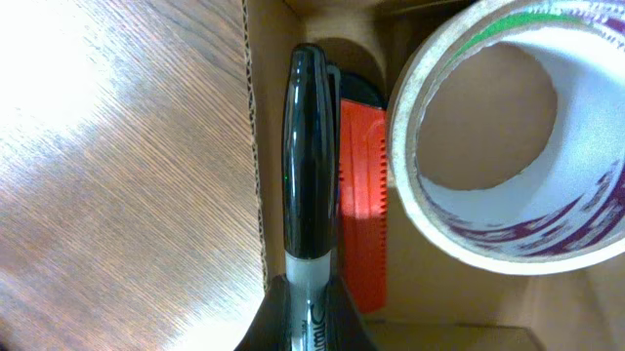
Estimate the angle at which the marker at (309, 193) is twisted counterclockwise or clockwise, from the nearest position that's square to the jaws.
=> 0°
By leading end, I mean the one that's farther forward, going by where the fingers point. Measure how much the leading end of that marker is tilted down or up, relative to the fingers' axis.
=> 74° up
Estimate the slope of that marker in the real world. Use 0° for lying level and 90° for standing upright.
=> 10°
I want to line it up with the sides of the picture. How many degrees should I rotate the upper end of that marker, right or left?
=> 0°
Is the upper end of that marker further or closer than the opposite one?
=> closer
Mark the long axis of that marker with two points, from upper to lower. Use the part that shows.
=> (310, 45) and (308, 350)
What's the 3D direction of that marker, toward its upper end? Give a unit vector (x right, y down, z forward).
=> x=0.01, y=-0.99, z=-0.16
